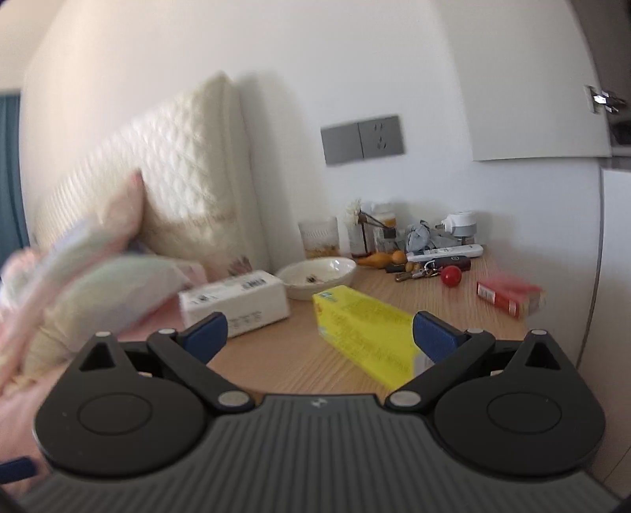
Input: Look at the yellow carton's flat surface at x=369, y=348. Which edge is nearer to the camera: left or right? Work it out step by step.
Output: Normal (right, down, forward): x=-0.89, y=0.23, z=-0.40
Result: Right.
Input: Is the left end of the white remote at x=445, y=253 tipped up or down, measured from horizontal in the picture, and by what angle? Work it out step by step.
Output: Ends: left x=406, y=257; right x=483, y=248
Result: Down by 6 deg.
